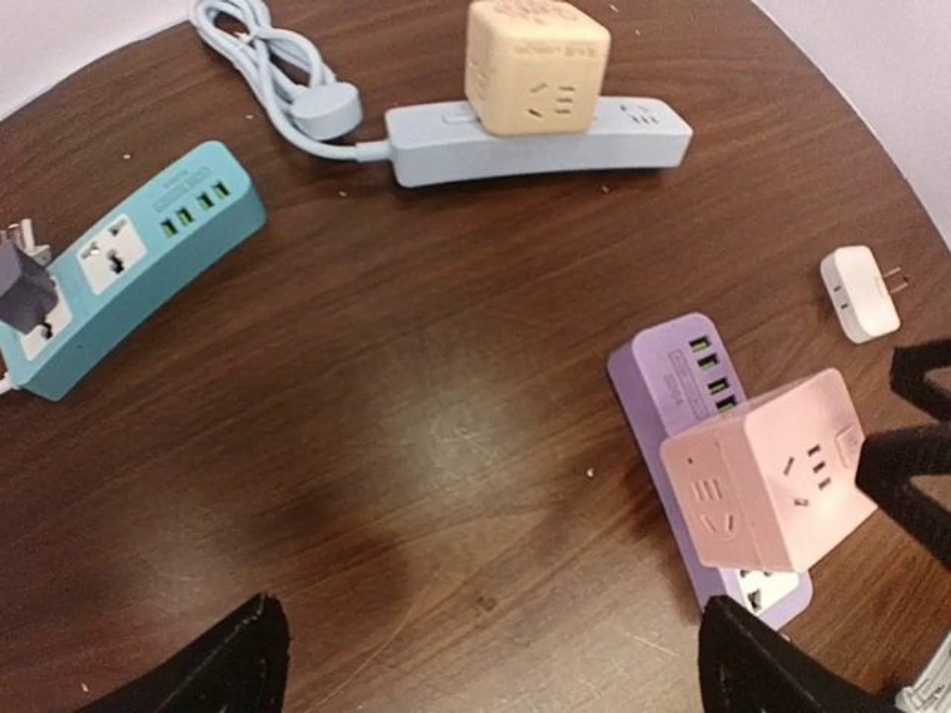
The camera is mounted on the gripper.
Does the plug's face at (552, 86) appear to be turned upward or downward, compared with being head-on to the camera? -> Down.
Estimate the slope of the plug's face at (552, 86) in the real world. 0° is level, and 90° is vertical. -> 73 degrees.
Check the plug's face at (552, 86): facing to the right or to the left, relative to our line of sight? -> Right.
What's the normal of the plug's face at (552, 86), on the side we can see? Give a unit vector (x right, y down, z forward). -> x=0.25, y=0.80, z=-0.54
